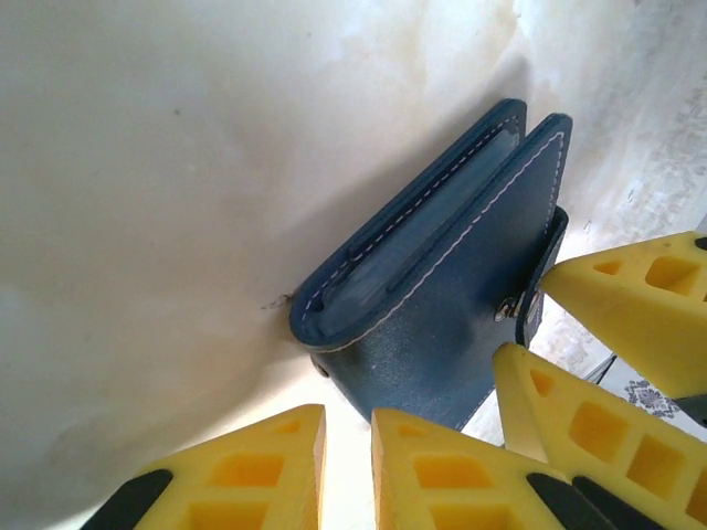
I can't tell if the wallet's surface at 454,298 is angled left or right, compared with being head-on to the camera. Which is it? Right
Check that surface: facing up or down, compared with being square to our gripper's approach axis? Down
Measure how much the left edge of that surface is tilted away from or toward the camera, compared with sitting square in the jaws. 41° toward the camera
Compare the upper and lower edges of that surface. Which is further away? The lower edge
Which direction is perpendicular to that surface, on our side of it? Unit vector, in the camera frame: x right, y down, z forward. (0.66, 0.46, -0.59)
